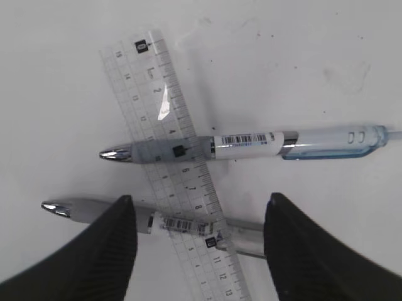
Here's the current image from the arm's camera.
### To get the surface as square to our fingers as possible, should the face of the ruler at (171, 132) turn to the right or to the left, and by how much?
turn it to the right by 2°

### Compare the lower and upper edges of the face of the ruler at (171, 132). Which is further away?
the lower edge

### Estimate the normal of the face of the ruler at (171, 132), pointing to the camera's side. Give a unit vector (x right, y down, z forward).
(-0.02, 0.27, -0.96)

